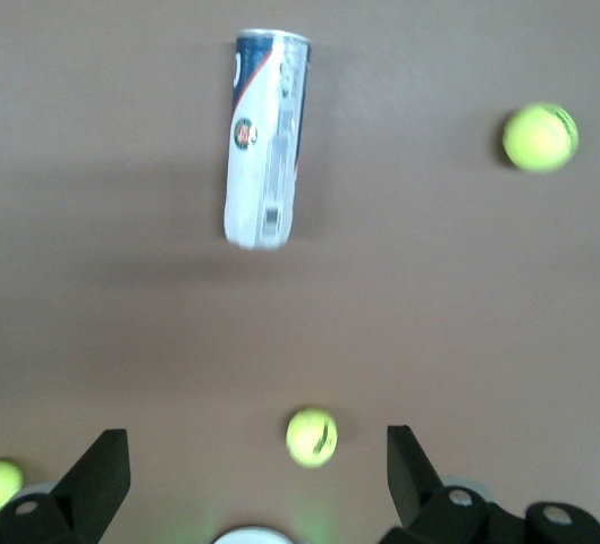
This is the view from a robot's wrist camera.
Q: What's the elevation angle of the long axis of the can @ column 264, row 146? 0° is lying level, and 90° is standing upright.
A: 0 degrees
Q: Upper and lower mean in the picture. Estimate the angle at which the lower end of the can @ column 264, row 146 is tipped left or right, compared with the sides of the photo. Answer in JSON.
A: {"direction": "left", "degrees": 3}
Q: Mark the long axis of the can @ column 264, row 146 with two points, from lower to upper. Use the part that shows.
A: column 259, row 249 and column 270, row 29
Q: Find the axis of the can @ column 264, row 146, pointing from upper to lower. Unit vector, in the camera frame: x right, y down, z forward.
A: x=-0.07, y=0.94, z=0.32
